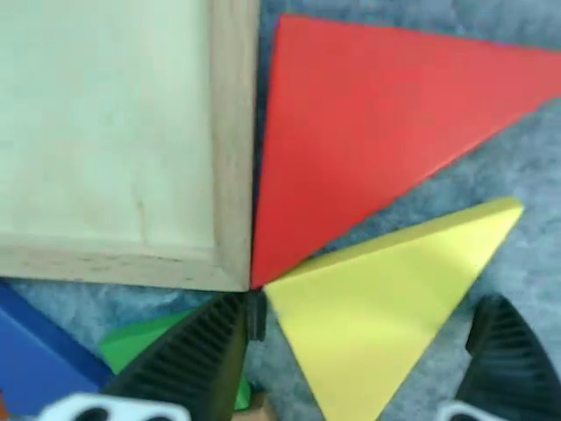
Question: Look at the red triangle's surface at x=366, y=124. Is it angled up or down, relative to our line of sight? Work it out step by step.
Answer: Normal (right, down, forward): [-0.09, 0.35, -0.93]
Result: Down.

